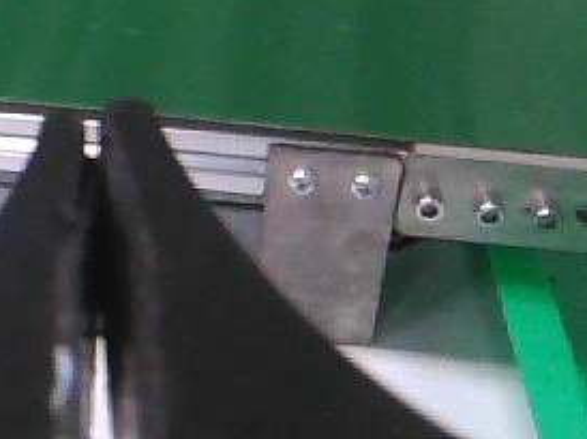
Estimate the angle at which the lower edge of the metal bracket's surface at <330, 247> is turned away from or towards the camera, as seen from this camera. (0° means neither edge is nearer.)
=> 45 degrees away from the camera
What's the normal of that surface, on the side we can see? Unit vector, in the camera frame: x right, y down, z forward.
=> x=0.02, y=0.69, z=-0.72
